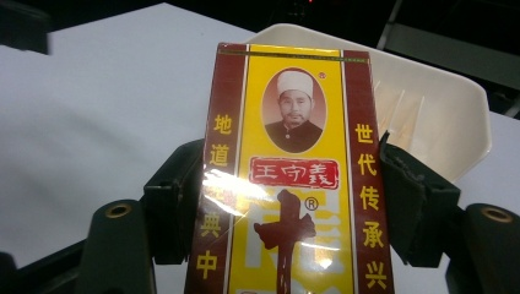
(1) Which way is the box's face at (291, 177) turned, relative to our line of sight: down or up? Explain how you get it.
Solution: Normal (right, down, forward): x=0.02, y=-0.34, z=-0.94
Result: Up.
